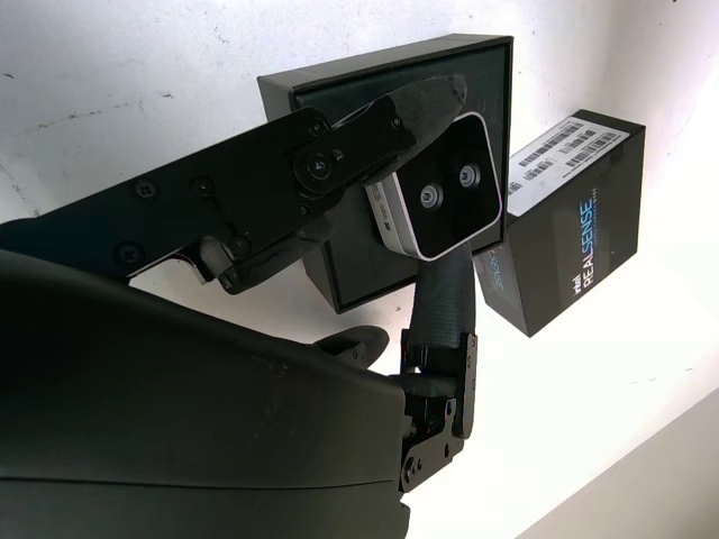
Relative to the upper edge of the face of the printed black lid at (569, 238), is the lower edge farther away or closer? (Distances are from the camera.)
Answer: farther away
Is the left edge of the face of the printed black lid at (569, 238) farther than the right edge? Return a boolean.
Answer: false
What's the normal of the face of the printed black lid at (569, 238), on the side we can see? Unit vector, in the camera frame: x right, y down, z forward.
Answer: x=0.45, y=0.46, z=-0.76
